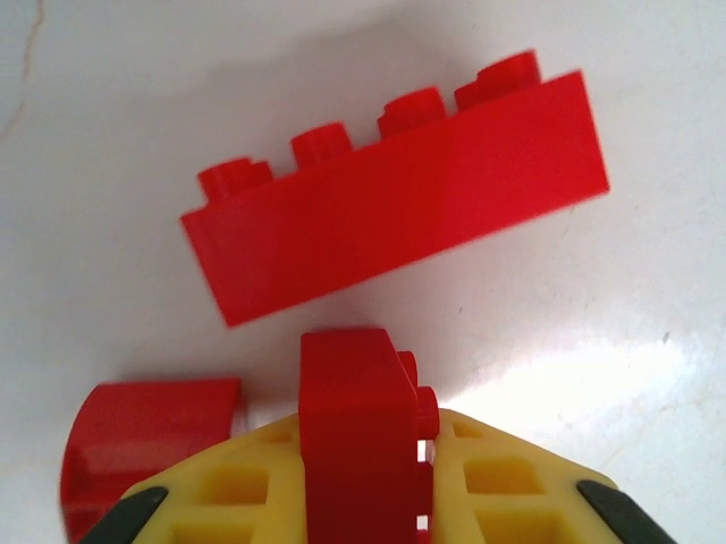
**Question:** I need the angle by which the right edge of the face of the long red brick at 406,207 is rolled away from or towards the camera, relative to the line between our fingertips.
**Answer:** Away by 1°.

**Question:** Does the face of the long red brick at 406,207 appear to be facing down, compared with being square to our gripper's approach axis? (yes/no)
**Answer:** No.

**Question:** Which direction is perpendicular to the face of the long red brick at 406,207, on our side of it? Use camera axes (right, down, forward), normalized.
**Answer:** x=0.01, y=0.21, z=-0.98

